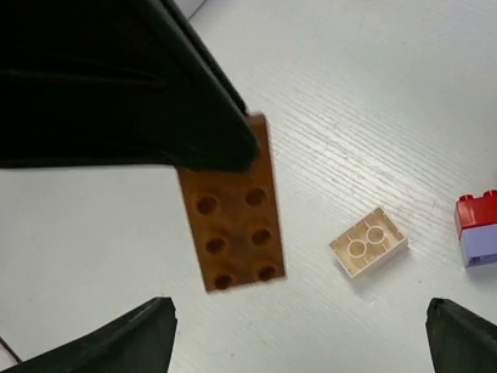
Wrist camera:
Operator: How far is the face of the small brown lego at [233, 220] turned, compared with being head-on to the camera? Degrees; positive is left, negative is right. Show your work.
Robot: Normal (right, down, forward): [0.13, 0.35, -0.93]
Result: -7
